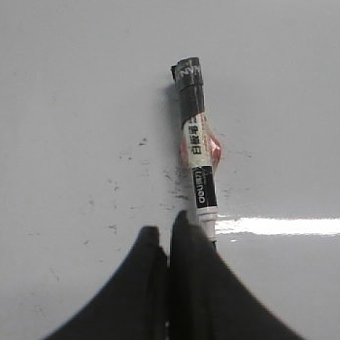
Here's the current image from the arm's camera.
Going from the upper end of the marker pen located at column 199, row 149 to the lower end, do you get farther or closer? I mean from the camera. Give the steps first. Ends: lower column 213, row 240; upper column 185, row 58
Axis, upper to lower (right, down, forward): x=0.14, y=0.98, z=-0.14
Result: closer
